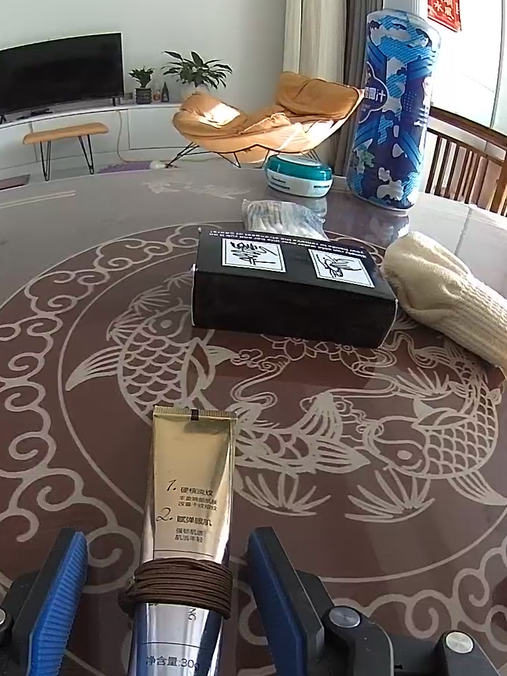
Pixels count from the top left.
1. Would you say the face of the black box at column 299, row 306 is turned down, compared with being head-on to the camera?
yes
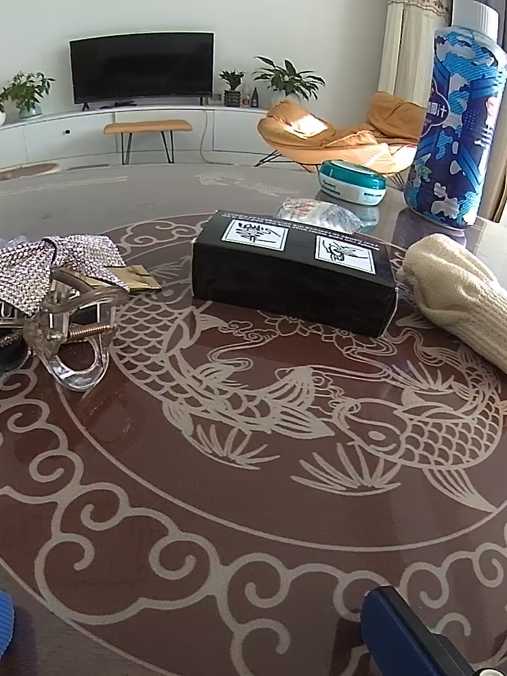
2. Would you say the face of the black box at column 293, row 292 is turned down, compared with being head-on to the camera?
yes
